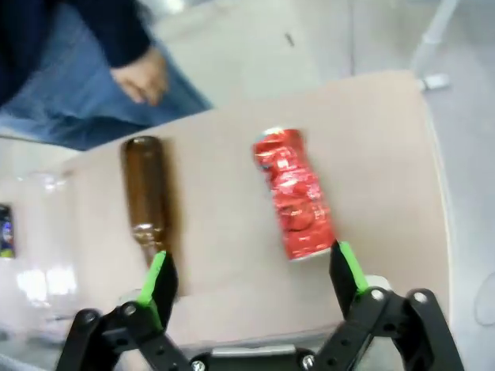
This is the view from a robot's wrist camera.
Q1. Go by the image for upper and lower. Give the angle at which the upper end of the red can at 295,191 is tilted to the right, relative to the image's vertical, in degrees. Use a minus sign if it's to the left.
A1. -21

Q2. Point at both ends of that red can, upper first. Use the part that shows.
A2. 269,129 and 318,254

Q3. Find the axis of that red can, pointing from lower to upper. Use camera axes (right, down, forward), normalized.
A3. (-0.34, -0.92, 0.19)

